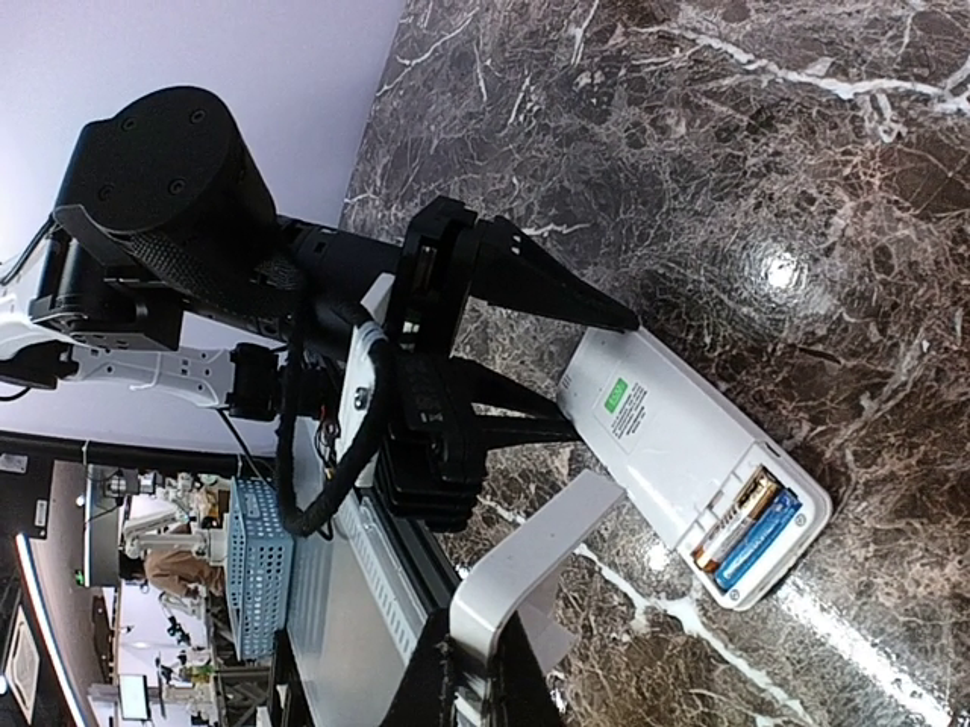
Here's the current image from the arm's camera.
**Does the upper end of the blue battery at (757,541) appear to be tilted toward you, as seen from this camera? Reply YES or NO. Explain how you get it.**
Ends: upper (794,495); lower (718,585)
Axis, lower to upper (right, down, forward): x=0.39, y=-0.84, z=-0.38
Result: YES

